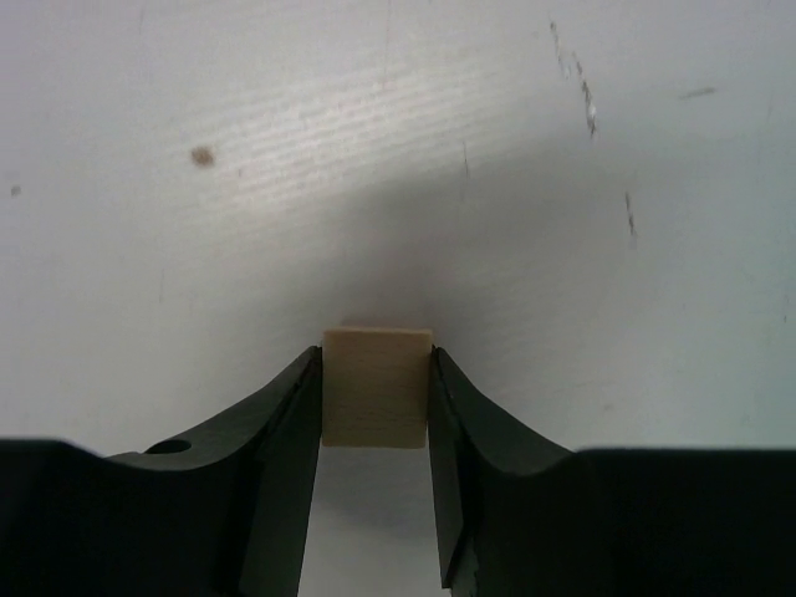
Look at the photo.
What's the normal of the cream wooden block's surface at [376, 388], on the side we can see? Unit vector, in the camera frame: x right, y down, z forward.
(0.05, 0.11, -0.99)

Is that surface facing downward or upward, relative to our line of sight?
down

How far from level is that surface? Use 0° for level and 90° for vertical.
6°

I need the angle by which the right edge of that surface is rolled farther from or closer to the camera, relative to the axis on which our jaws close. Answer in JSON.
{"direction": "farther", "degrees": 3}

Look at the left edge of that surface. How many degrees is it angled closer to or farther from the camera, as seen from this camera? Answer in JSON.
{"direction": "none", "degrees": 0}

